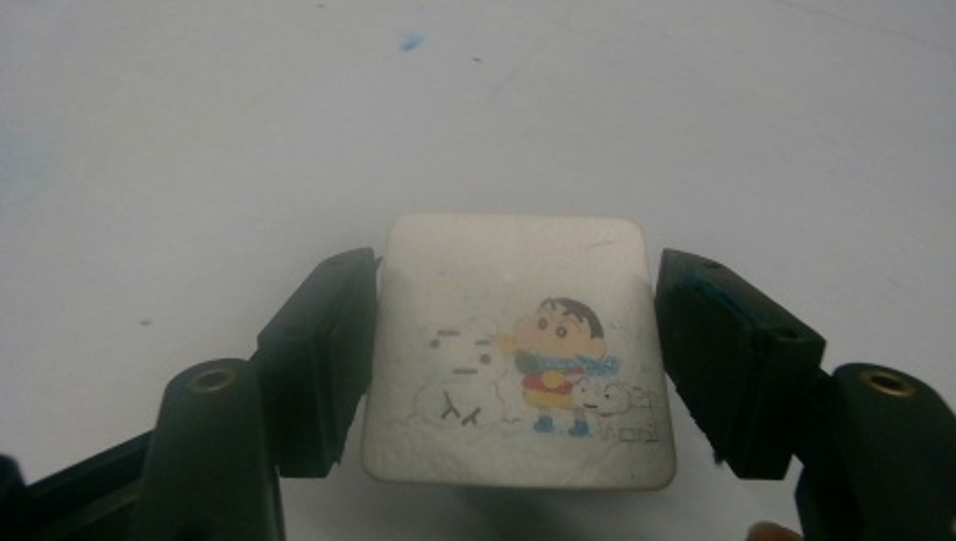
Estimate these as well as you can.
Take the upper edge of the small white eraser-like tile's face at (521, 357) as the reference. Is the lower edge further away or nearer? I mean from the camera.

nearer

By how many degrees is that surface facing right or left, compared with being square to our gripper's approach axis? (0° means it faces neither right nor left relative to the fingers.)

2 degrees left

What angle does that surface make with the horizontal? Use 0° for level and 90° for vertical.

5 degrees

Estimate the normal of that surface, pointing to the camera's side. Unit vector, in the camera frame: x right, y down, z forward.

(-0.01, -0.46, -0.89)

